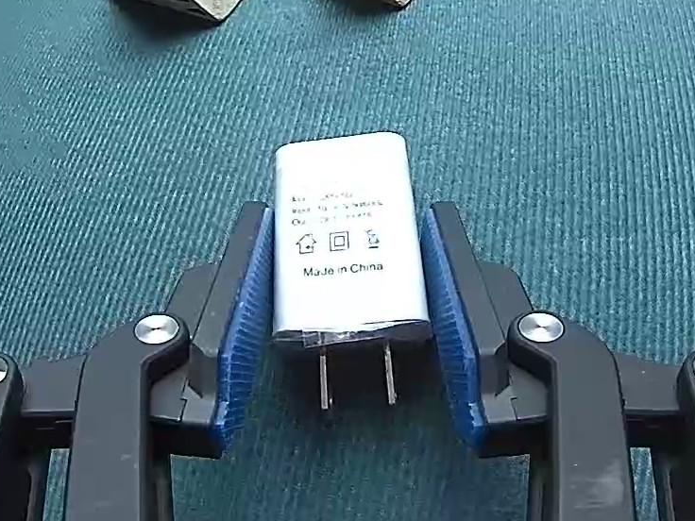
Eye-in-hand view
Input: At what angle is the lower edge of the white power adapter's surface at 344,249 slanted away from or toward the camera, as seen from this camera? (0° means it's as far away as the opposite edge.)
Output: Toward by 28°.
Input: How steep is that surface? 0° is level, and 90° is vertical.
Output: 8°.
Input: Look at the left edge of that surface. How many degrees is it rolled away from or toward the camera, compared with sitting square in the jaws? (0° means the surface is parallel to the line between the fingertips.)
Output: Away by 5°.
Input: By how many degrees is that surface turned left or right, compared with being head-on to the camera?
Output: Left by 7°.
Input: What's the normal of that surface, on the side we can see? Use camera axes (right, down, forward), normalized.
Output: [-0.10, -0.45, -0.89]
